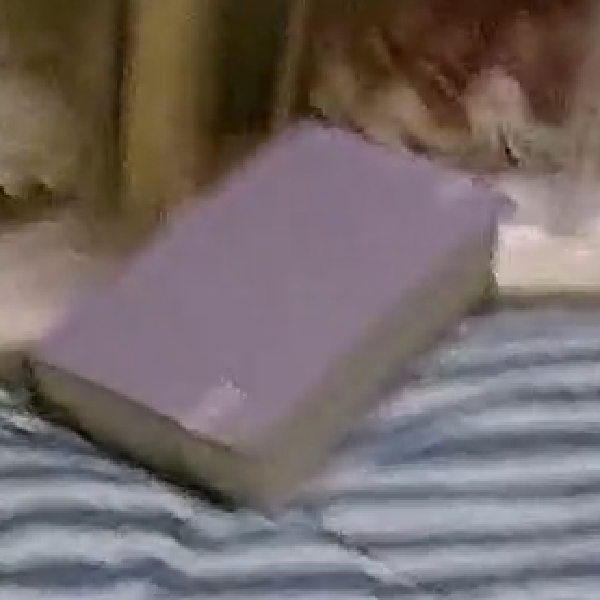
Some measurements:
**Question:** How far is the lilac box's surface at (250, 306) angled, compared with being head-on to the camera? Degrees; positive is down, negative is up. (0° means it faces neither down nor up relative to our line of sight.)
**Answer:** -45

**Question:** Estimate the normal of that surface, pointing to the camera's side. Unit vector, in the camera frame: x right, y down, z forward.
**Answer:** [-0.07, -0.70, -0.71]

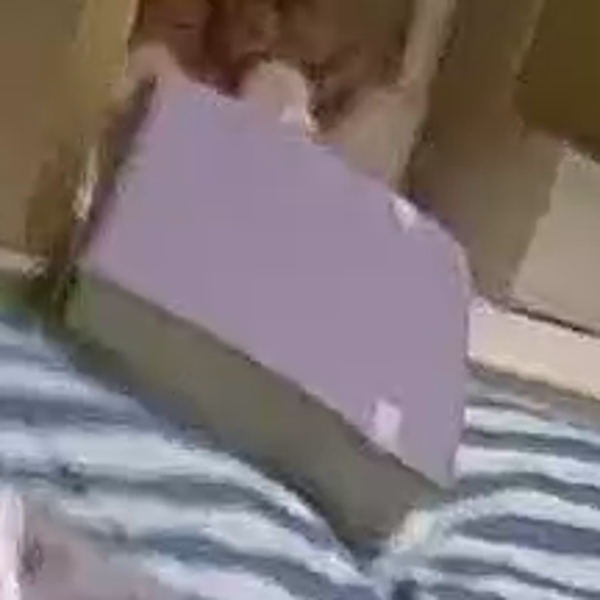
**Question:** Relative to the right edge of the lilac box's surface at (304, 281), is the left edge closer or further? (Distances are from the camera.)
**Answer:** Closer.

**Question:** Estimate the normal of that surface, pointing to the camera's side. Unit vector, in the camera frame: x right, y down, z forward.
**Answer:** [0.53, -0.68, -0.50]

